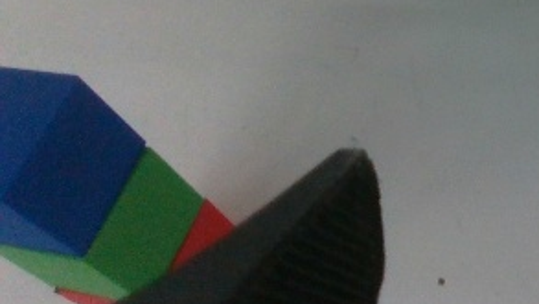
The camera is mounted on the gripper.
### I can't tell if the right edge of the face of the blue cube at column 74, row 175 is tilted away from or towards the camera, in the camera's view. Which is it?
away from the camera

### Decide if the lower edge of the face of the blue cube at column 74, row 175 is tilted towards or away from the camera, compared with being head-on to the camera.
away from the camera

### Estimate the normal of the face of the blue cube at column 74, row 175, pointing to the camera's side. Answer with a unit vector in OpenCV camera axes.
[0.82, 0.11, -0.56]

